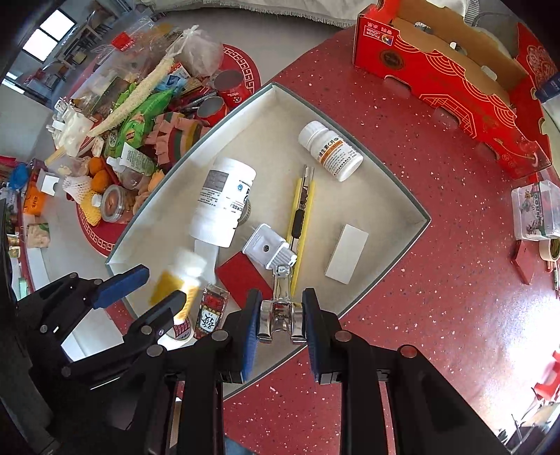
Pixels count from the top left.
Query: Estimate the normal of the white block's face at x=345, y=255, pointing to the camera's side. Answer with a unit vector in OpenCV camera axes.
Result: x=-0.12, y=-0.07, z=-0.99
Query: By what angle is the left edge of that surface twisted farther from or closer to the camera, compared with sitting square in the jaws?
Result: Farther by 7°.
